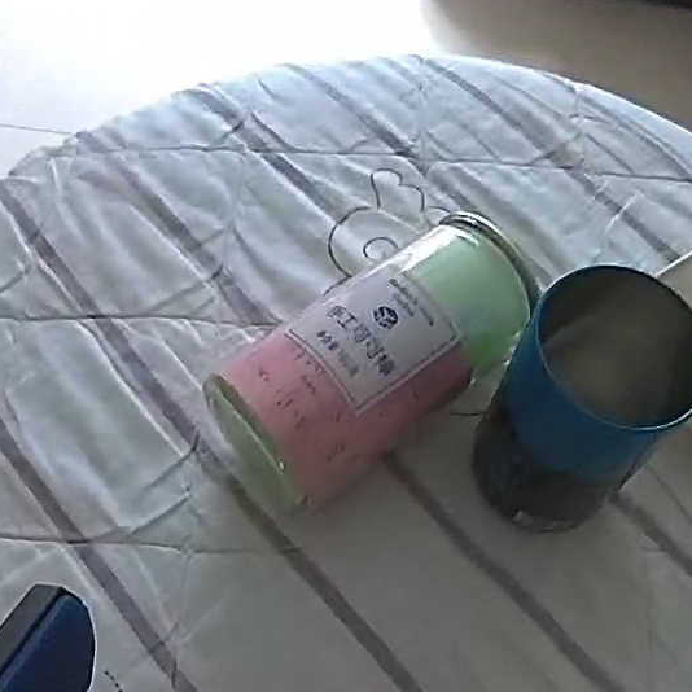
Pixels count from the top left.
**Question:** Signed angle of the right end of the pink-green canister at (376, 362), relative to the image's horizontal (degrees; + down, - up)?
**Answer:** -37

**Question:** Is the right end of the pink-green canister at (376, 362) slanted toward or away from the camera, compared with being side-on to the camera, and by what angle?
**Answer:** Away by 22 deg

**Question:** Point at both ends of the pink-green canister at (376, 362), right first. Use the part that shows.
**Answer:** (520, 254) and (233, 471)

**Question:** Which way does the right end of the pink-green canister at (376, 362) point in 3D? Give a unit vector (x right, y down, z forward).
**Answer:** [0.76, -0.56, 0.34]

